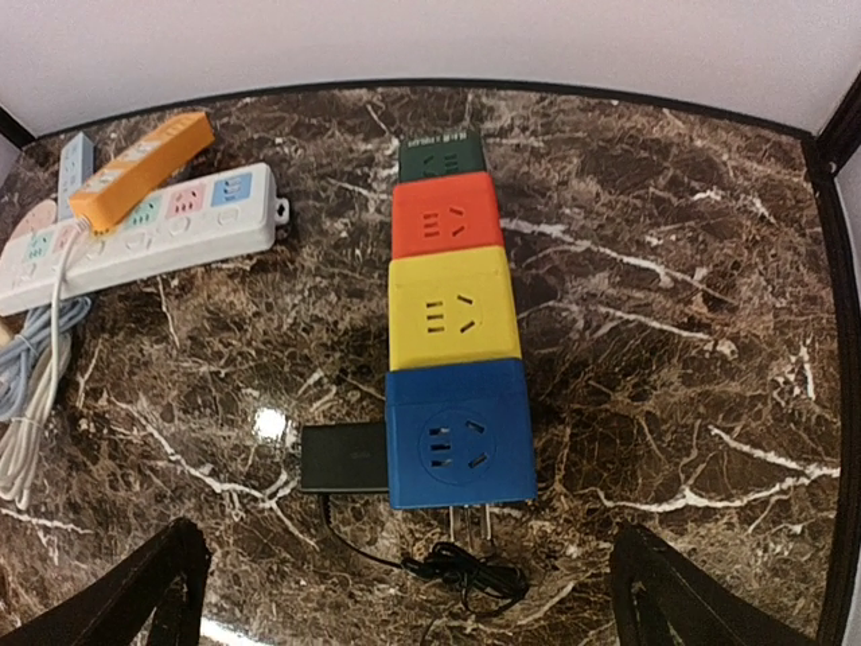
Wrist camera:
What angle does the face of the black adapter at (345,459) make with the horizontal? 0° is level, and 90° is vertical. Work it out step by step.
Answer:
Normal (right, down, forward): x=-0.19, y=-0.35, z=-0.92
Up: x=-0.16, y=-0.34, z=-0.93
Result: 2 degrees
